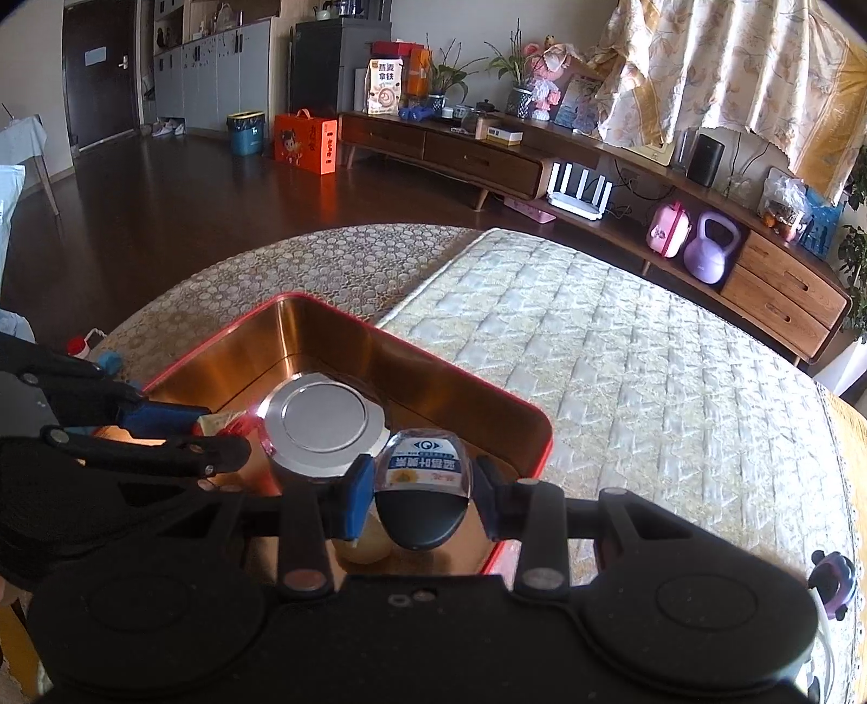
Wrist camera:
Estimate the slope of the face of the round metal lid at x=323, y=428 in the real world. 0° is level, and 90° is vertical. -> 0°
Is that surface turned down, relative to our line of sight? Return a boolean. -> false
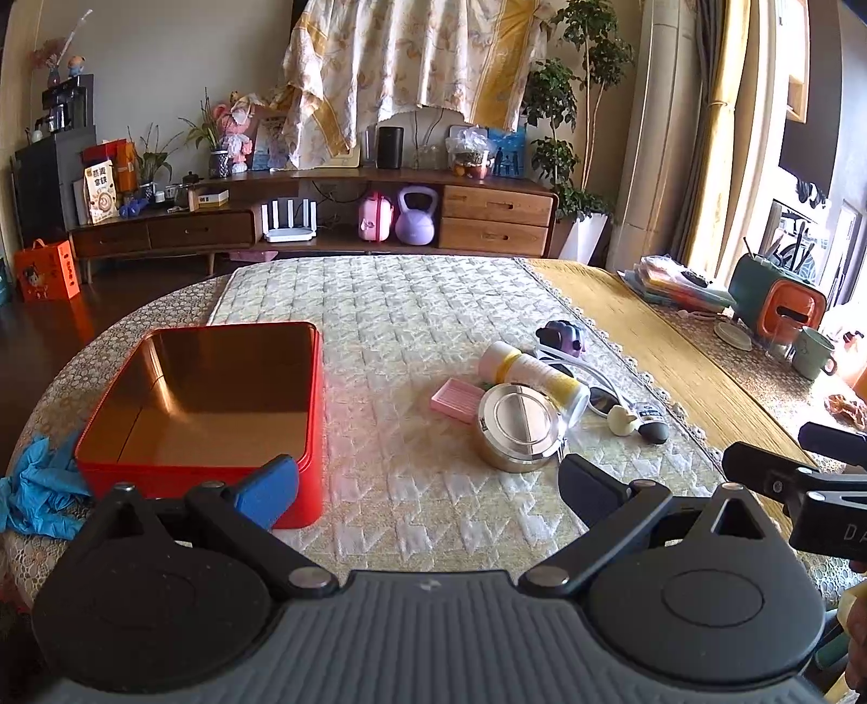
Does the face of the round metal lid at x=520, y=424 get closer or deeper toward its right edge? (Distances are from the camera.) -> deeper
